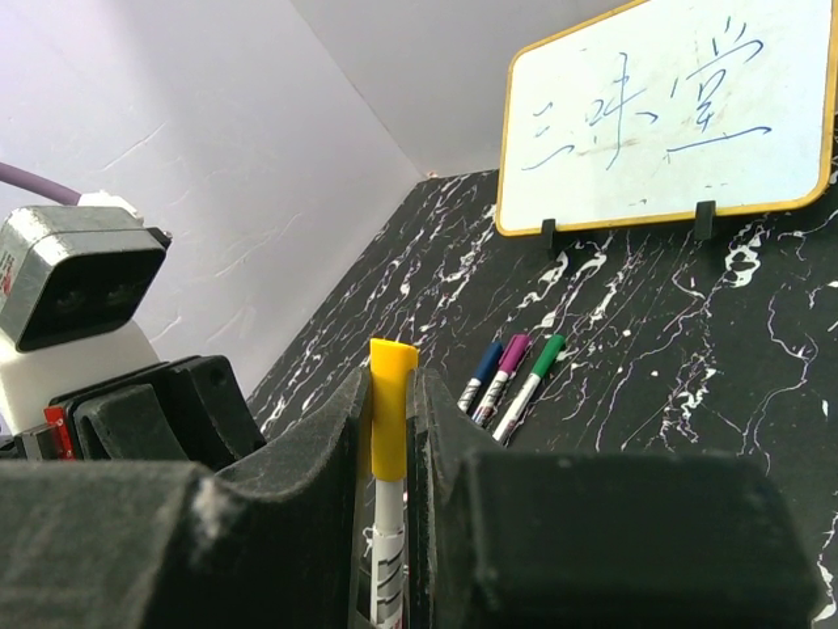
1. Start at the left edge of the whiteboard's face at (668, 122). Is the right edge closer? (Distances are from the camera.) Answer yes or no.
Yes.
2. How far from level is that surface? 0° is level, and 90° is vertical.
32°.
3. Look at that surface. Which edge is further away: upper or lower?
Upper.
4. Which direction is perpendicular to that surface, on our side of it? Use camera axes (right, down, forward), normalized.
(-0.74, -0.12, -0.67)
